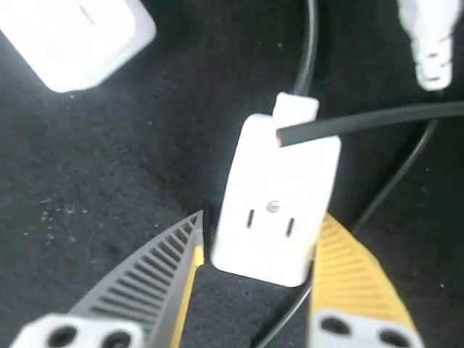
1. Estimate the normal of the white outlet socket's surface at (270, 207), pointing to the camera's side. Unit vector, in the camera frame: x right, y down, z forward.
[-0.02, 0.28, -0.96]
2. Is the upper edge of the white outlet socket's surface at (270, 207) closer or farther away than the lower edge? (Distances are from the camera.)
Closer.
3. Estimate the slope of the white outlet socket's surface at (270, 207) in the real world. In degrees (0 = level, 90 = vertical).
7 deg.
